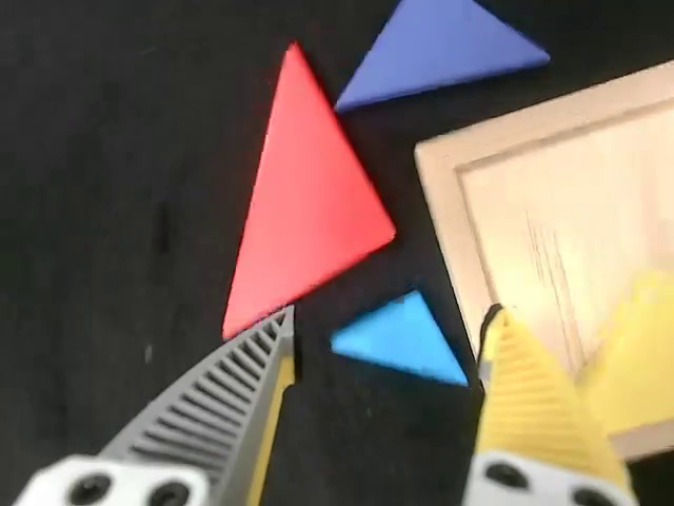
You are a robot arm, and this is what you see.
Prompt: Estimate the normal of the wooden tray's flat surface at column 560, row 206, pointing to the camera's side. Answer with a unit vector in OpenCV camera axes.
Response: (-0.02, 0.16, -0.99)

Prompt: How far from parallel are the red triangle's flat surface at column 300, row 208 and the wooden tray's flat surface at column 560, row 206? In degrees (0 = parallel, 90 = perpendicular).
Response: 3°

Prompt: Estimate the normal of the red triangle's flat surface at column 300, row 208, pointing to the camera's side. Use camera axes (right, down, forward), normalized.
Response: (-0.06, 0.18, -0.98)

